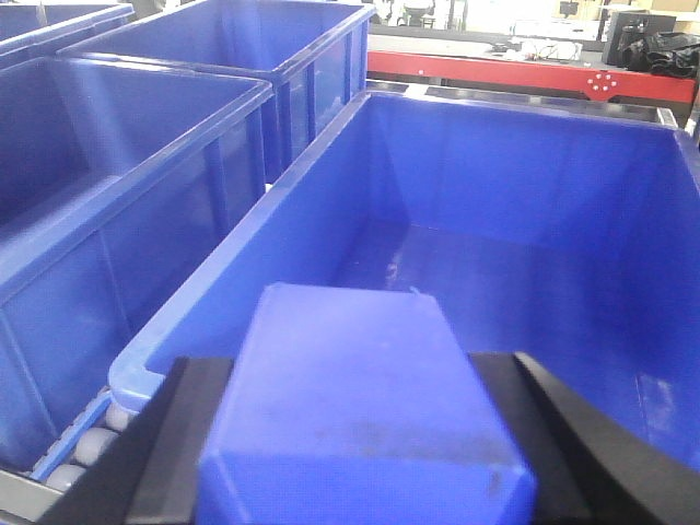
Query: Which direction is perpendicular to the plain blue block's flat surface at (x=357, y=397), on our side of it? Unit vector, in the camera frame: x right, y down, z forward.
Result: x=0.05, y=-0.92, z=-0.38
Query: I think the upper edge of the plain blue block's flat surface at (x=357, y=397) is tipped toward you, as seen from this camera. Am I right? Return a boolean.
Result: false
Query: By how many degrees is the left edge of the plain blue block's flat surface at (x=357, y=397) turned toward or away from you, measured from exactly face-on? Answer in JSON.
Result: {"direction": "toward", "degrees": 5}
